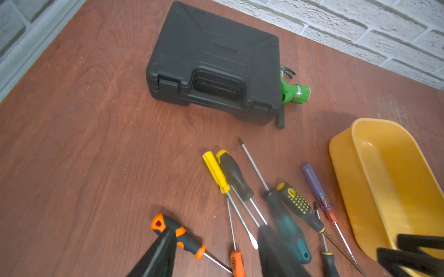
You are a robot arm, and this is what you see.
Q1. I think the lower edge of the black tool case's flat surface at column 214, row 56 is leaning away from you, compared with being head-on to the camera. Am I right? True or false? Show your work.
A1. Normal (right, down, forward): [0.24, -0.38, -0.89]
Result: False.

